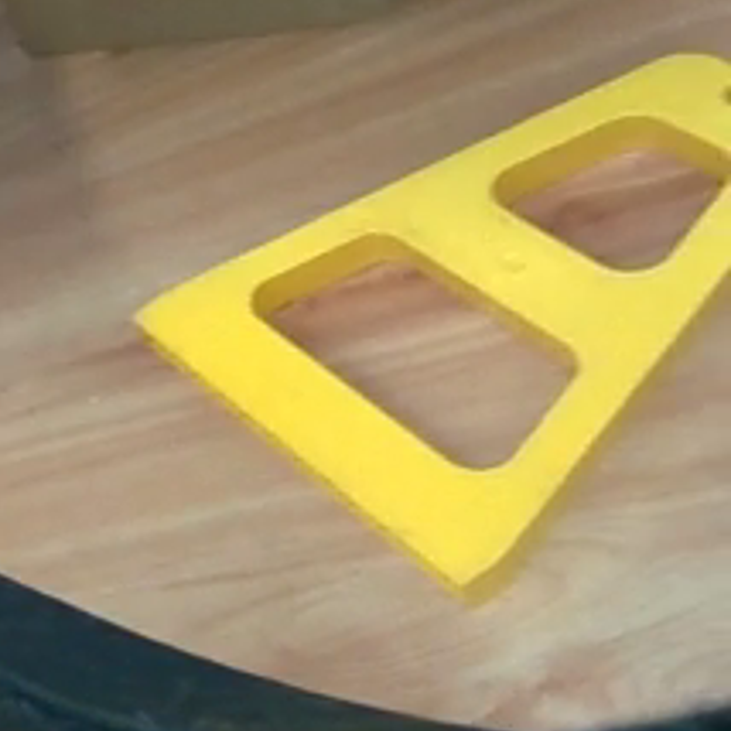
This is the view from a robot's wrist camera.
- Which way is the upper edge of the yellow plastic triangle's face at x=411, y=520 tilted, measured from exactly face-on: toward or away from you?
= Away
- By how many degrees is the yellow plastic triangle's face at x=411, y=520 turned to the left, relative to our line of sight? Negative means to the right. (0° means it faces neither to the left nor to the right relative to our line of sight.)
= 7
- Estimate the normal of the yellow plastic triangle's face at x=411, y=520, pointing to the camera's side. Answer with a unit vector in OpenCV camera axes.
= (-0.15, -0.42, -0.89)
